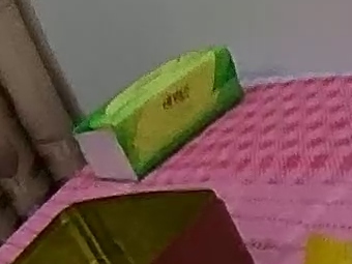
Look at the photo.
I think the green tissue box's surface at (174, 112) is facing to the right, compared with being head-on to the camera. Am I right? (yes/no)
Yes.
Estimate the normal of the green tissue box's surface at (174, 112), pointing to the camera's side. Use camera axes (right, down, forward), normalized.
x=0.49, y=-0.03, z=-0.87
